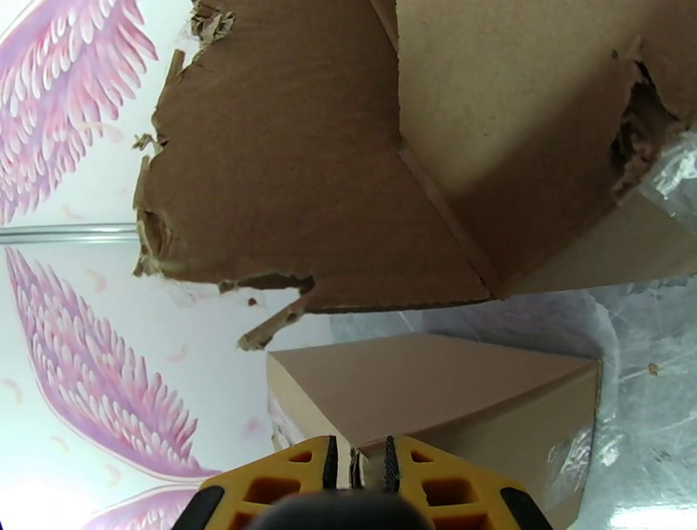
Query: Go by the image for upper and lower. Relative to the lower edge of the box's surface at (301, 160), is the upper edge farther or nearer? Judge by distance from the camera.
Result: Farther
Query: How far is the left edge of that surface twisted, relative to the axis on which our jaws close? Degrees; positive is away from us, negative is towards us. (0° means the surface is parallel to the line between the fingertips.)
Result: -20
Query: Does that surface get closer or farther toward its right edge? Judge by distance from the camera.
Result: Farther
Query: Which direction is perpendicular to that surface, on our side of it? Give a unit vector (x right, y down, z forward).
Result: [0.31, -0.42, -0.85]
